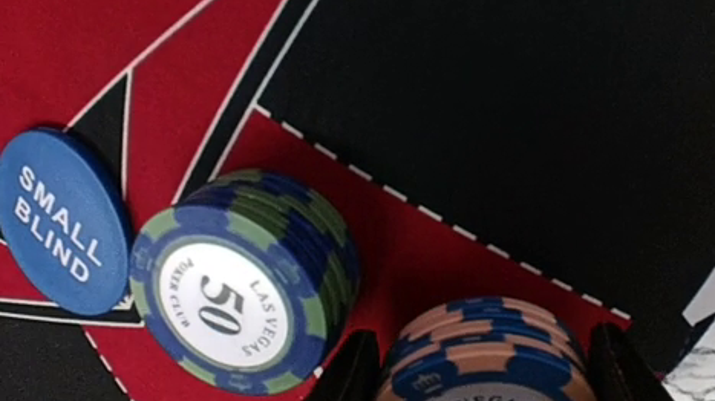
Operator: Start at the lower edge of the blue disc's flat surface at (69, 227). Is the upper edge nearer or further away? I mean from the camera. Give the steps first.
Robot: Normal (right, down, forward): [-0.22, 0.33, -0.92]
Result: nearer
